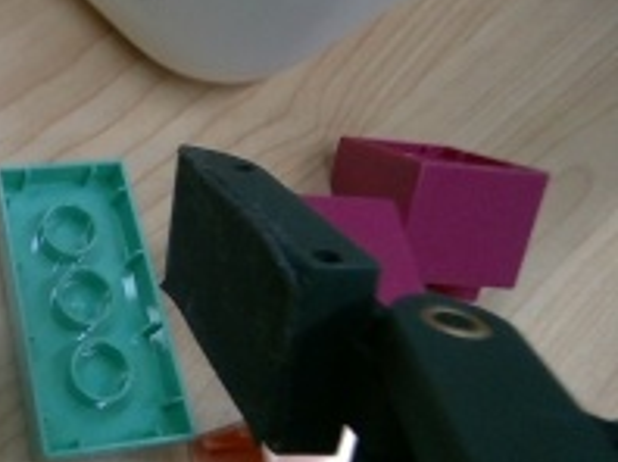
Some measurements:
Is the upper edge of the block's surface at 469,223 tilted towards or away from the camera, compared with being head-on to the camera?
Towards
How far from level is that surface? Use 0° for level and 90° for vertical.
41°
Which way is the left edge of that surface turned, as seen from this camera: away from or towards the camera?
Towards
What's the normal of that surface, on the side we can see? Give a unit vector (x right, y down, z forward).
[0.46, 0.29, -0.84]
